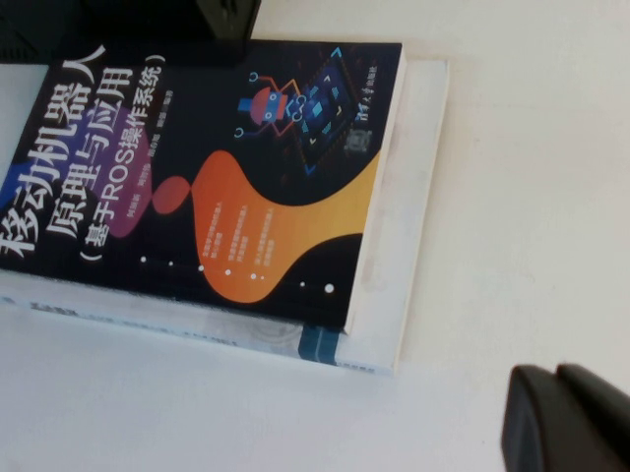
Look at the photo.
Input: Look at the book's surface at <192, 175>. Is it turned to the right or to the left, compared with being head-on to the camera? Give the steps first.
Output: Normal (right, down, forward): x=-0.21, y=-0.35, z=-0.91
Result: To the left
